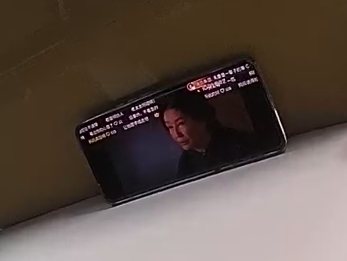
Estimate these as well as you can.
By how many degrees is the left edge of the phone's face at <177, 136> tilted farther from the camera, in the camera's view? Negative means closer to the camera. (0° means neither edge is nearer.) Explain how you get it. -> Normal (right, down, forward): (-0.25, 0.14, -0.96)
Result: 14
